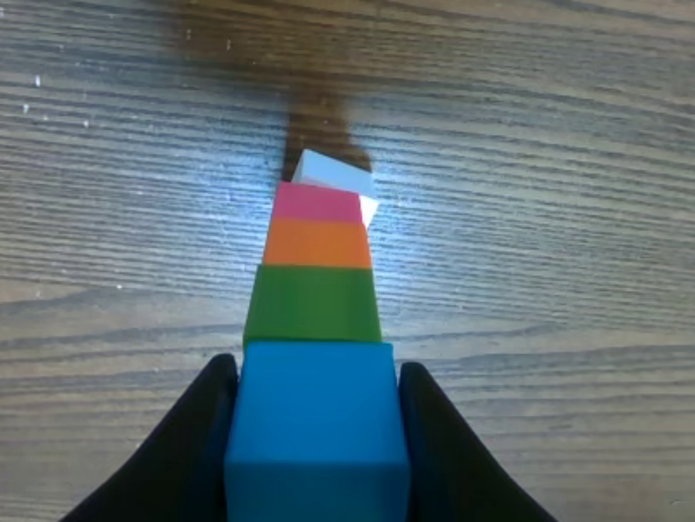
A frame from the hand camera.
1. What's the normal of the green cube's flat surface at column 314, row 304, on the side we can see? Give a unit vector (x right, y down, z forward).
[0.08, -0.88, -0.46]
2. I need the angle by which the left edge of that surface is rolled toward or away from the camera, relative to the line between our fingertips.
2 degrees toward the camera.
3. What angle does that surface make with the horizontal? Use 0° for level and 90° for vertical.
90 degrees.
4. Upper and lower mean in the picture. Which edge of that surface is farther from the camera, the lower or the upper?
The upper edge.
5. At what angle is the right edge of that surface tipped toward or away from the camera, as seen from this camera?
6 degrees away from the camera.
